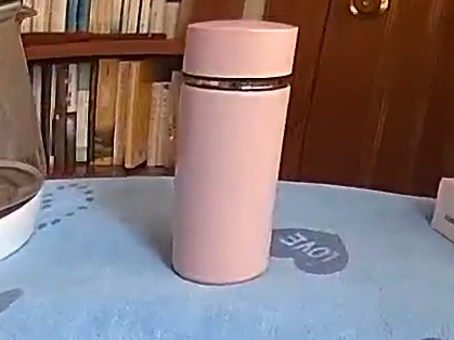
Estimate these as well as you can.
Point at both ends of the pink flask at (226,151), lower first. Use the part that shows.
(218,285) and (241,18)
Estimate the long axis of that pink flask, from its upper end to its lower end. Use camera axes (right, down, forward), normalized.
[-0.04, 0.95, 0.31]
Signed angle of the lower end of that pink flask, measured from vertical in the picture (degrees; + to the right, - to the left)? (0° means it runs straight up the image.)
-5
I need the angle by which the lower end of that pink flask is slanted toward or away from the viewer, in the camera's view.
17° away from the viewer
